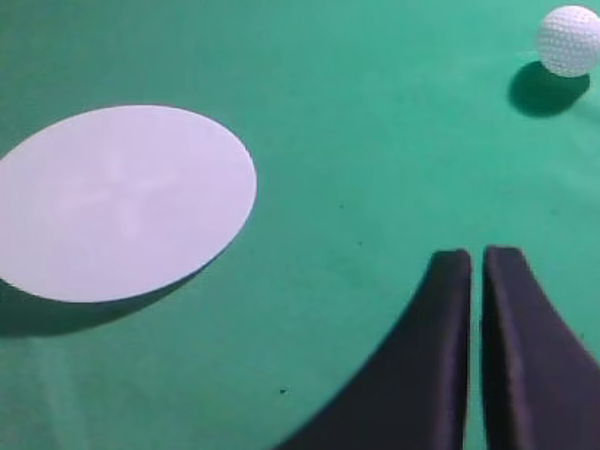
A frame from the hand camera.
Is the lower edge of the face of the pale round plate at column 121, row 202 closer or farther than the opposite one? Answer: Closer
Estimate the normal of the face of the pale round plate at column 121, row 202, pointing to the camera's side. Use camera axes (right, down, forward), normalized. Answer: x=-0.07, y=-0.63, z=-0.78
